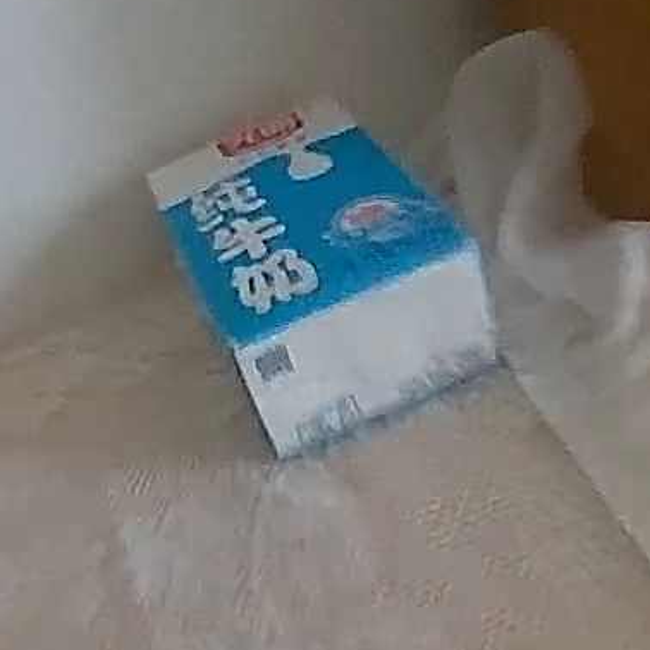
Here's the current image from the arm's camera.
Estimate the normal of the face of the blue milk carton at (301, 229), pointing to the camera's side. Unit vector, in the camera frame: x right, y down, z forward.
[-0.29, -0.74, -0.60]
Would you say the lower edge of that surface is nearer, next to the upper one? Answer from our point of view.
yes
